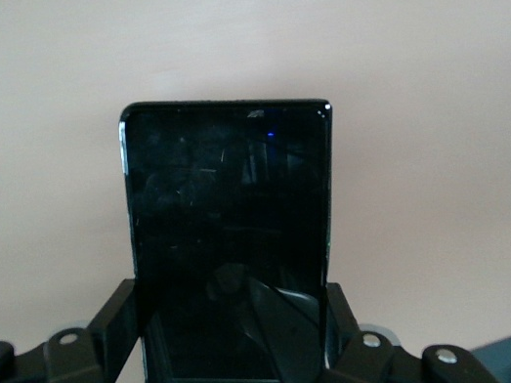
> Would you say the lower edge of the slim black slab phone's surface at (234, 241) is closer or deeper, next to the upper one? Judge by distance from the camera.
deeper
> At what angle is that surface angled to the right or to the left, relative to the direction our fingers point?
2° left
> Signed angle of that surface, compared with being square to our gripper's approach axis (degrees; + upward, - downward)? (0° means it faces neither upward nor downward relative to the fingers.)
-6
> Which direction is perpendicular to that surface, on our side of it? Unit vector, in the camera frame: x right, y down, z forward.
(-0.04, 0.29, -0.96)
